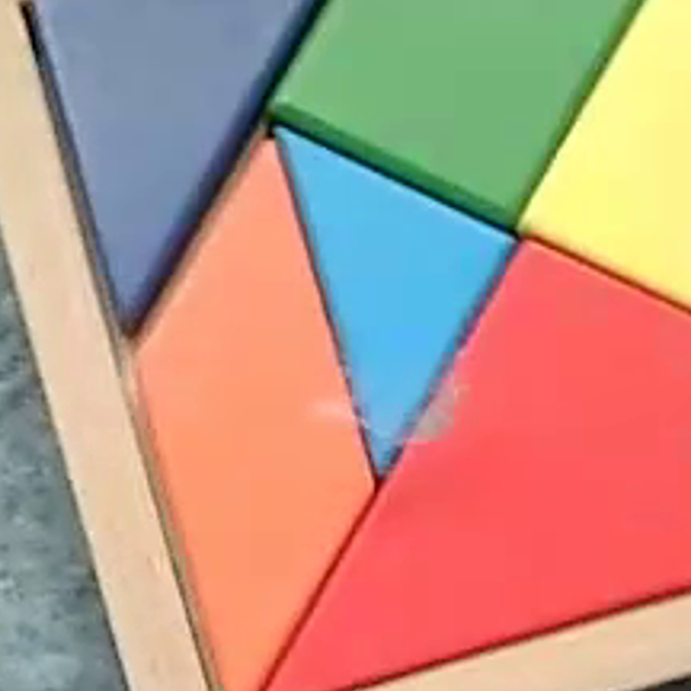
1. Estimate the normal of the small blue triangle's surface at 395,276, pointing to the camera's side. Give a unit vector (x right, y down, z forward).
x=0.04, y=-0.30, z=-0.95
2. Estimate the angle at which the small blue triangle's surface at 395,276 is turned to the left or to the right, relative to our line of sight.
4° right
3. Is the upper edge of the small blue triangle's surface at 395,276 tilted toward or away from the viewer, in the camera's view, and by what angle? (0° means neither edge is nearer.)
20° away
